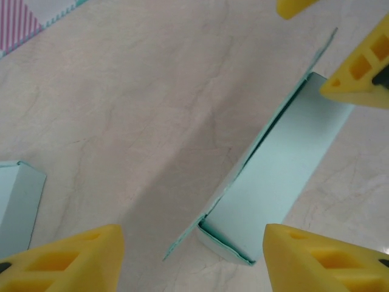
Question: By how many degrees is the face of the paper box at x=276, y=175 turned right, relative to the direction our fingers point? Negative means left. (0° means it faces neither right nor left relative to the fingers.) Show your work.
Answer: Normal (right, down, forward): (0.04, -0.29, -0.95)
Fingers: (-0.02, -0.44, 0.90)
Result: 2

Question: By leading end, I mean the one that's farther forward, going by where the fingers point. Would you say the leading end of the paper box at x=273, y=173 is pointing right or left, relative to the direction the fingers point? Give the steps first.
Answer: Ends: upper x=352, y=50; lower x=199, y=285
Axis, lower to upper (right, down, forward): (0.60, -0.76, 0.26)
Fingers: (-0.02, -0.44, 0.90)
Result: Right

